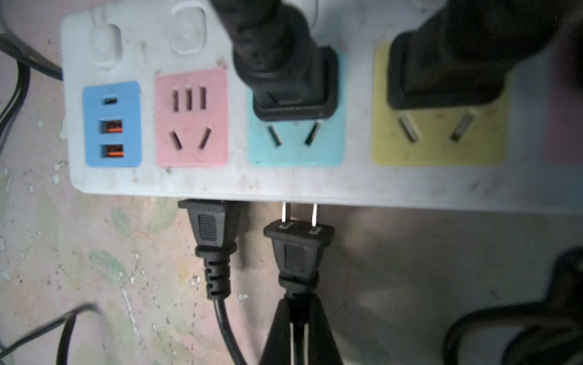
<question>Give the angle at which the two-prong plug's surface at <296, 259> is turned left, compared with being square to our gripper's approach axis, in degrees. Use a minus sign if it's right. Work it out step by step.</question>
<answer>Normal (right, down, forward): [-0.31, 0.10, -0.95]
Fingers: [0.01, -0.42, 0.91]
Result: 18</answer>
